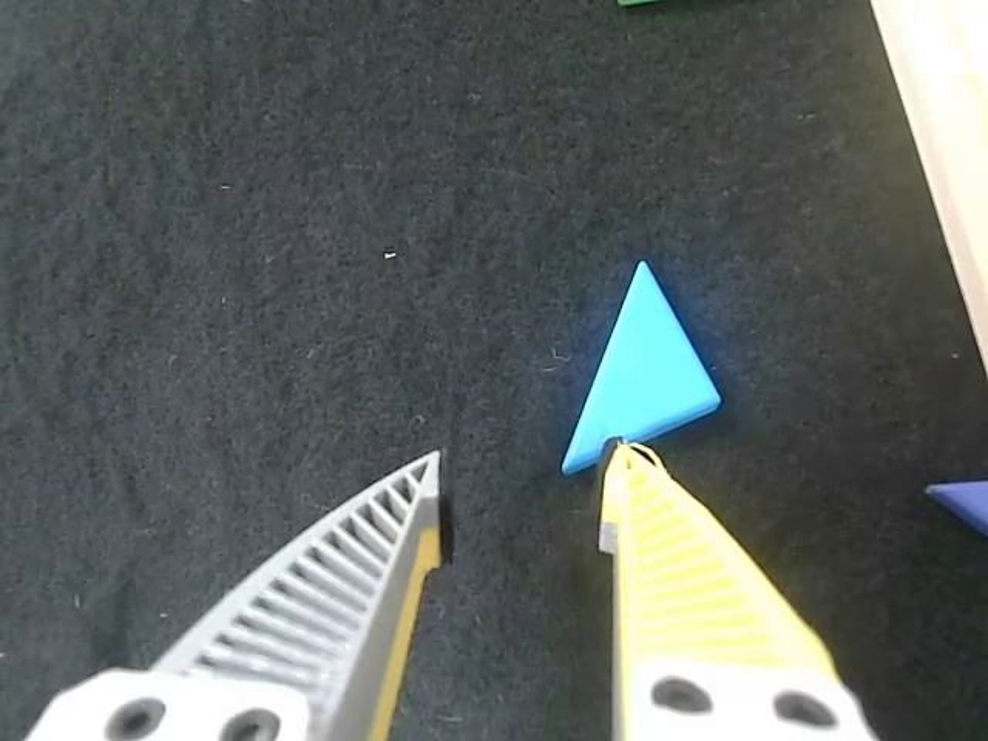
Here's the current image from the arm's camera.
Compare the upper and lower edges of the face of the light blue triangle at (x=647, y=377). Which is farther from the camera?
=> The upper edge
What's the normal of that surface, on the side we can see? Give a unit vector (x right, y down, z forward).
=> [-0.24, -0.21, -0.95]
